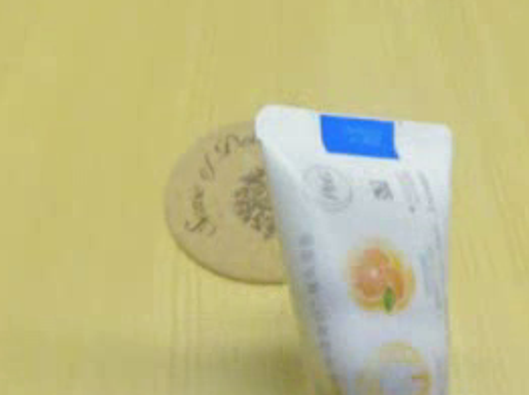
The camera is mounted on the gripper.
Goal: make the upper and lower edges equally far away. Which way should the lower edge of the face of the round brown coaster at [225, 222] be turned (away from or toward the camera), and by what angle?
Turn it away from the camera by 32°
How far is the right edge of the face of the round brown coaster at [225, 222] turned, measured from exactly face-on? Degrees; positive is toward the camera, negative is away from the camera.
5
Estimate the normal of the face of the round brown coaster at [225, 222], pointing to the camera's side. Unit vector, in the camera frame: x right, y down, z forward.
(-0.02, -0.56, -0.83)
